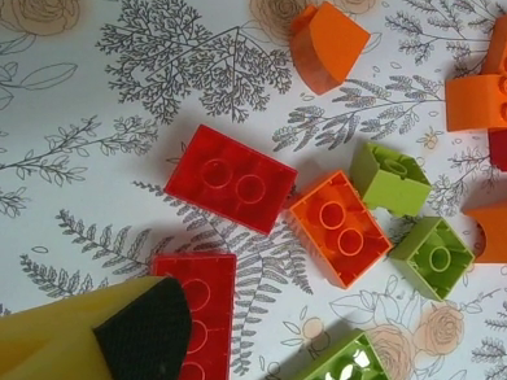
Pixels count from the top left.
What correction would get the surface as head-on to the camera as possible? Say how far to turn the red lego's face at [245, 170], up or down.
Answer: Turn it 4 degrees down.
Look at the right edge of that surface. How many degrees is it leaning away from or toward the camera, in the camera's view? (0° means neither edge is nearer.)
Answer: 12 degrees away.
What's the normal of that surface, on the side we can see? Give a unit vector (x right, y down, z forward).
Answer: (0.21, -0.03, -0.98)
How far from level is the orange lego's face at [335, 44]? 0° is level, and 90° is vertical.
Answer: 1 degree.
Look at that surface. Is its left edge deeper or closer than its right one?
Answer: Closer.
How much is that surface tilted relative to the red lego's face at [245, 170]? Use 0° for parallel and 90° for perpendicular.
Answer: 1 degree.
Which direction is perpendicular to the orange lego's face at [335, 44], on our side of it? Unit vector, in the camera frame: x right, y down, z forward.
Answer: (0.21, 0.00, -0.98)
